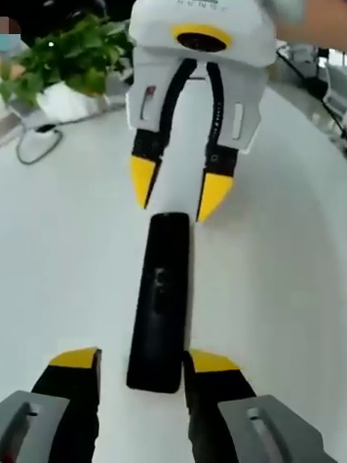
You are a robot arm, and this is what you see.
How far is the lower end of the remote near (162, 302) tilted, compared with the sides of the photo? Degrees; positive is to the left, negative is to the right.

5

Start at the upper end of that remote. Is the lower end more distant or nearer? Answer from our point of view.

nearer

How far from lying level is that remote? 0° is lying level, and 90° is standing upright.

2°

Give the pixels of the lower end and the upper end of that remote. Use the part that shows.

(153, 392) and (168, 211)

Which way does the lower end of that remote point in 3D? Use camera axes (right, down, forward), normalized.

x=-0.04, y=0.83, z=-0.55

